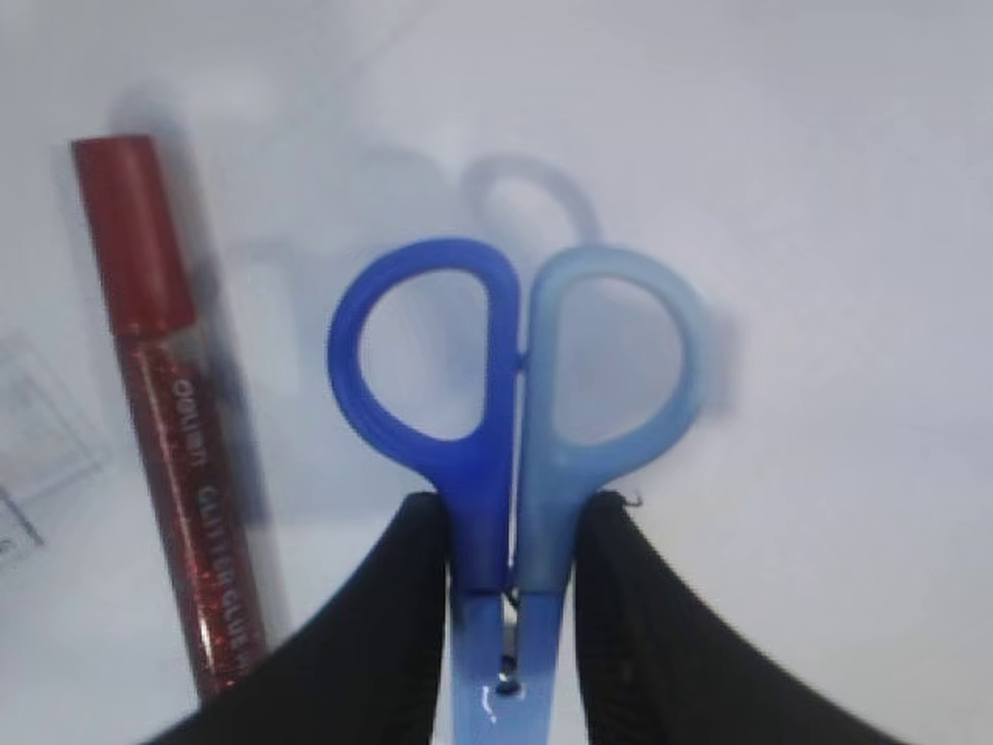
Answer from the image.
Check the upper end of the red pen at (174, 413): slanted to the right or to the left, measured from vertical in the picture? Left.
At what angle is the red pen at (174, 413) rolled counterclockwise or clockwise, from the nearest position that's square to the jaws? CCW by 9 degrees.
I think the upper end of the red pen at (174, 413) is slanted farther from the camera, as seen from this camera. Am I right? No.
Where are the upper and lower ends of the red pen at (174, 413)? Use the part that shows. (109, 137) and (236, 688)
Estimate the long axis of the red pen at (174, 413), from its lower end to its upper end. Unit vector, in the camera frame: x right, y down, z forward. (-0.15, -0.97, -0.21)
